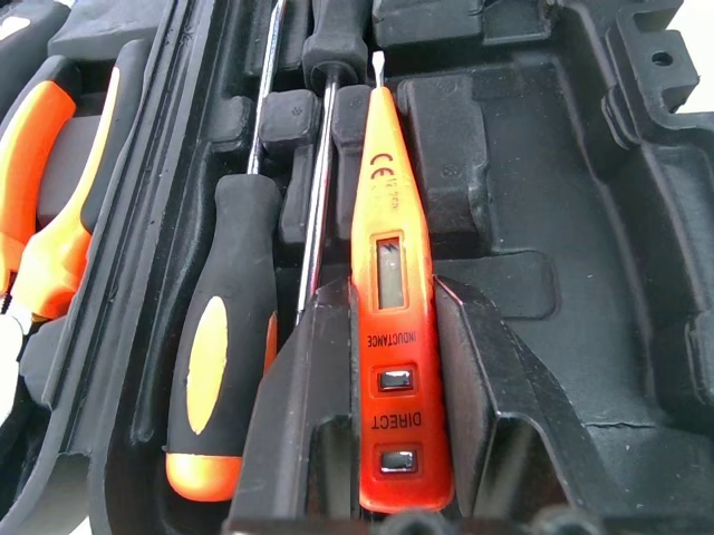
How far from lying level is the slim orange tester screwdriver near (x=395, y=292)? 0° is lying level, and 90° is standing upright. 1 degree
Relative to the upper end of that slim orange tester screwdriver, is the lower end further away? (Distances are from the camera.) no
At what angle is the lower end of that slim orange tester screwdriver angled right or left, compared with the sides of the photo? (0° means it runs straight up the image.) right by 4 degrees
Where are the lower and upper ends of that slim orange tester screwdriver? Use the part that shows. (x=410, y=511) and (x=380, y=83)
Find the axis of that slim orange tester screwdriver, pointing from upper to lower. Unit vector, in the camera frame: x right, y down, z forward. x=0.02, y=0.89, z=-0.46
